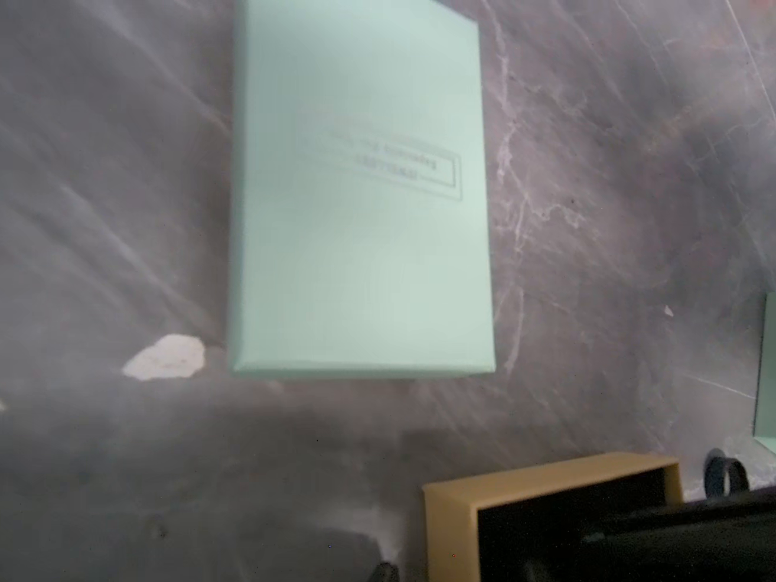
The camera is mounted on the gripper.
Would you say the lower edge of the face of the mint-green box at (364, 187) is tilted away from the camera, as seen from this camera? no
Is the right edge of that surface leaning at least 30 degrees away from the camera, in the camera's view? no
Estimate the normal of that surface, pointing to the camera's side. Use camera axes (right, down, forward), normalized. x=0.36, y=-0.21, z=-0.91
